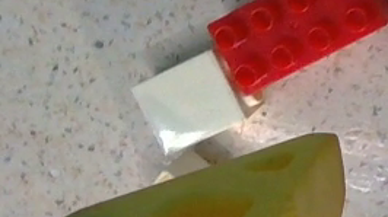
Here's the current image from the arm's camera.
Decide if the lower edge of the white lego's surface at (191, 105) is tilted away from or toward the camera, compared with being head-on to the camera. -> away from the camera
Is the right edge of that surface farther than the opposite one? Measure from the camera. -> no
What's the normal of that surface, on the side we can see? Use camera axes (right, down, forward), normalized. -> x=-0.48, y=0.33, z=-0.81
